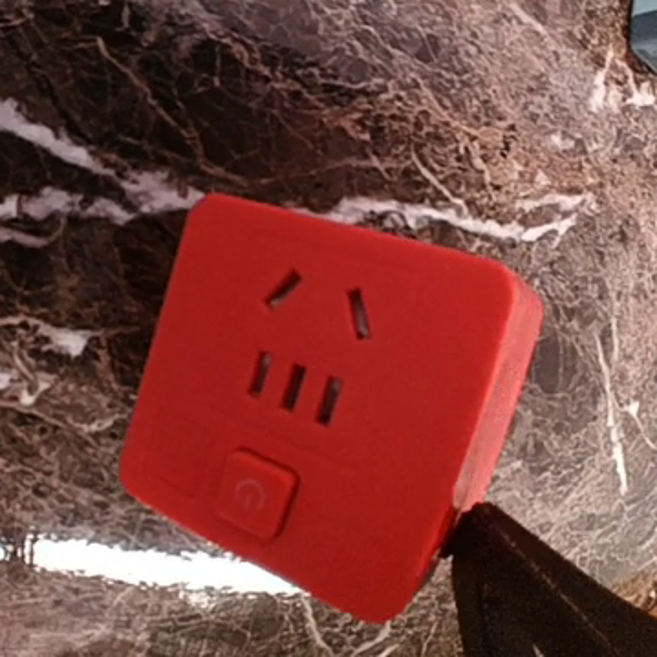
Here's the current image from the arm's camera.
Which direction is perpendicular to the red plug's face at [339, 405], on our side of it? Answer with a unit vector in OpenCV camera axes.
[-0.37, -0.04, -0.93]
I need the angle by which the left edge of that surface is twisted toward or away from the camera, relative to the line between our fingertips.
33 degrees away
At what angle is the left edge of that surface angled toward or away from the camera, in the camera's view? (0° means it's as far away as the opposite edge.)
21 degrees away
